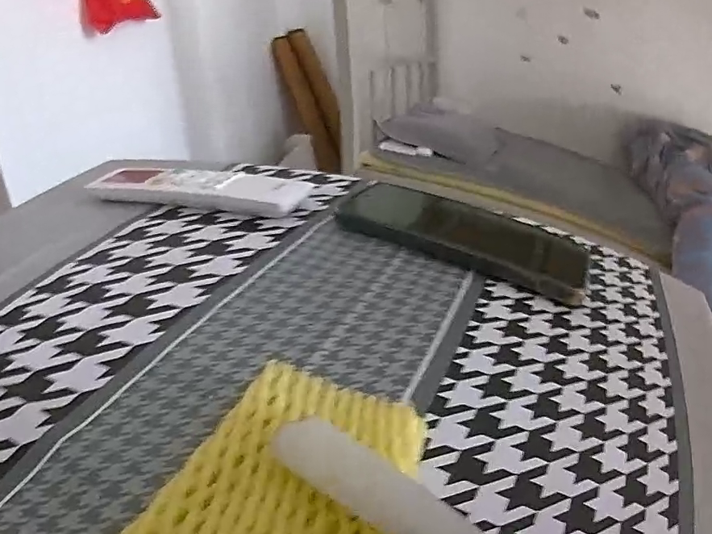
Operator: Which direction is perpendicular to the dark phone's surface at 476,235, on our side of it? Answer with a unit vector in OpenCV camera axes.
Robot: x=0.06, y=-0.87, z=-0.49
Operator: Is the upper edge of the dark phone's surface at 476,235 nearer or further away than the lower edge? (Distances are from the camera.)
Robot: Further away
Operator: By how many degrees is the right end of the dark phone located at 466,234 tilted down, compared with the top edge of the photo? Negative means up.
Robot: 18
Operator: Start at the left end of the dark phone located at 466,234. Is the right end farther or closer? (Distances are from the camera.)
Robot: Closer
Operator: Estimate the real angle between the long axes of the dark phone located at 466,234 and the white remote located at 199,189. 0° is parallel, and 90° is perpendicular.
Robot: 4 degrees
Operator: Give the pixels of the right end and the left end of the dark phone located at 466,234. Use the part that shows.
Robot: 588,282 and 338,199
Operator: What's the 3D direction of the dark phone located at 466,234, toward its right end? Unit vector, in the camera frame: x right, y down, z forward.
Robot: x=0.90, y=0.26, z=-0.36
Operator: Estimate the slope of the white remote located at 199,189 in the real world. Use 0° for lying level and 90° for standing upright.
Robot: 0 degrees
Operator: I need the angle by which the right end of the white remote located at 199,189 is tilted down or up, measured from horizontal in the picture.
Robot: 5 degrees down
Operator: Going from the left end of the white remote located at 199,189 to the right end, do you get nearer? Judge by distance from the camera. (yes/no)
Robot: Yes
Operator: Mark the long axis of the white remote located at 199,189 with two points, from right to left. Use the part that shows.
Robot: 312,204 and 86,183
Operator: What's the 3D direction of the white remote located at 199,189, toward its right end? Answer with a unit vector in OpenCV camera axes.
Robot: x=0.93, y=0.22, z=-0.30
